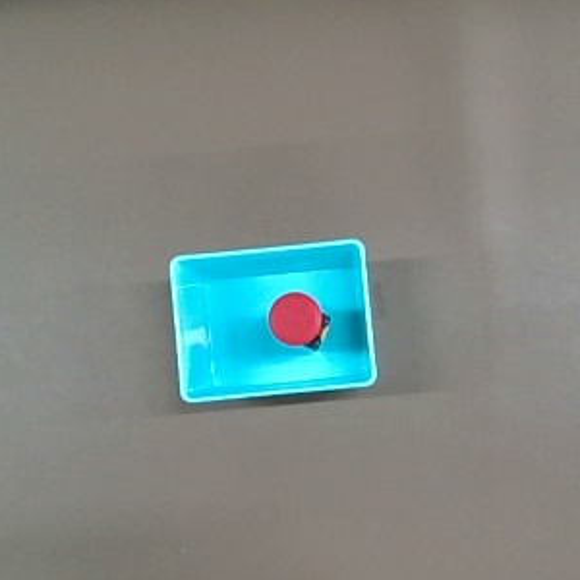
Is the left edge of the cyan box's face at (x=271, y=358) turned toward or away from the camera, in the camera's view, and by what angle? 8° away
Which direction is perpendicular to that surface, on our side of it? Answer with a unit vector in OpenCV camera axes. [-0.11, -0.12, -0.99]
